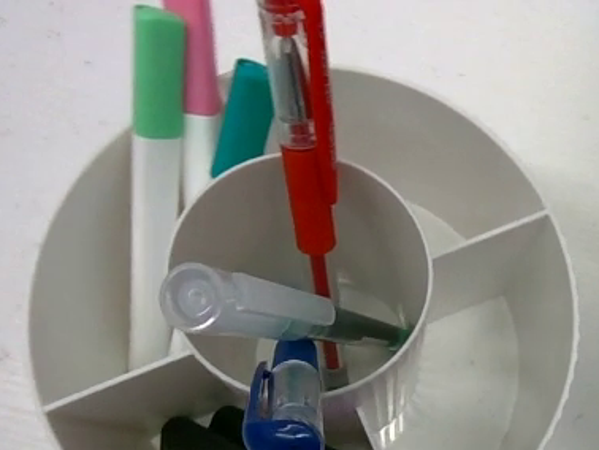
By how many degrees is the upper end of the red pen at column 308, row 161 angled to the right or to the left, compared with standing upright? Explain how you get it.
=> Ends: upper column 292, row 0; lower column 321, row 301
Axis, lower to upper (right, down, forward): [-0.08, -0.89, -0.46]
Up: [-0.12, -0.42, -0.90]
Result: Right by 9 degrees.
